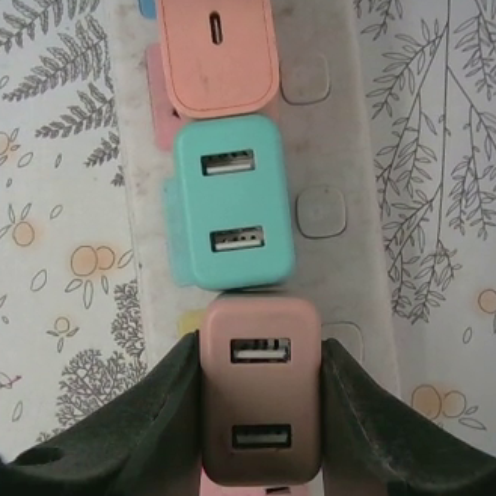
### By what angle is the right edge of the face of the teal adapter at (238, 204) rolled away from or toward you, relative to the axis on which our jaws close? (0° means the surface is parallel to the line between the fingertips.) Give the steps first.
Normal (right, down, forward): x=-0.01, y=-0.11, z=-0.99
Line between the fingertips: x=1.00, y=0.00, z=-0.04
Result: away from me by 2 deg

